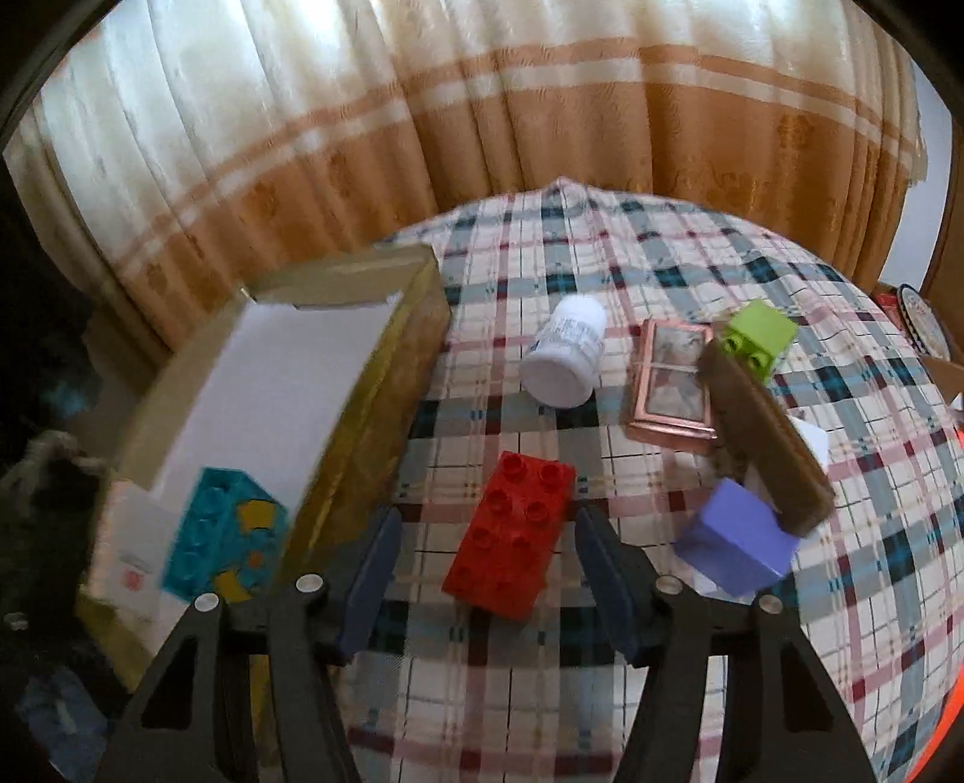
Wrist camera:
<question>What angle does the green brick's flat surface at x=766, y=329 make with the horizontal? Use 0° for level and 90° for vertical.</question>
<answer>2 degrees</answer>
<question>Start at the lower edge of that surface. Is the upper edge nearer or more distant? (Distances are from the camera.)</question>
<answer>more distant</answer>
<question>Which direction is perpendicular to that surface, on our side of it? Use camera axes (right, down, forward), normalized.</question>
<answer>[-0.22, -0.61, -0.76]</answer>
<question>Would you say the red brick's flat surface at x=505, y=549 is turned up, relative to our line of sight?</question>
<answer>yes</answer>
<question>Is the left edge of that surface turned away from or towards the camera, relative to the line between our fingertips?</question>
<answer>away</answer>
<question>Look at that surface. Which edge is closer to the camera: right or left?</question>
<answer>right</answer>
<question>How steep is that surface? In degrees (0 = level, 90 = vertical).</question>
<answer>2 degrees</answer>
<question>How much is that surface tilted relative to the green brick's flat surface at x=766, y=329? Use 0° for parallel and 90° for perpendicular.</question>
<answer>2 degrees</answer>
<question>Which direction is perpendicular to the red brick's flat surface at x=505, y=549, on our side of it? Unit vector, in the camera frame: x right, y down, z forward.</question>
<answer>[-0.19, -0.64, -0.75]</answer>
